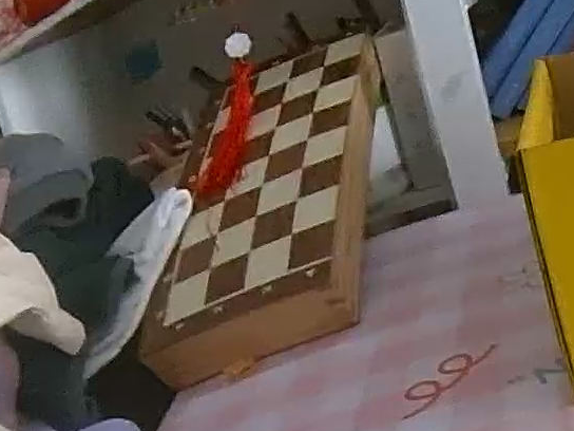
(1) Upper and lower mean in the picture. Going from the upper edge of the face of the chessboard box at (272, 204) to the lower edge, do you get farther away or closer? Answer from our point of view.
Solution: Closer.
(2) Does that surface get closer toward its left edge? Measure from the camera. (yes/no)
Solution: No.
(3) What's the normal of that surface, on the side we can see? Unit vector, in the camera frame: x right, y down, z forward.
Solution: [-0.46, -0.66, -0.60]
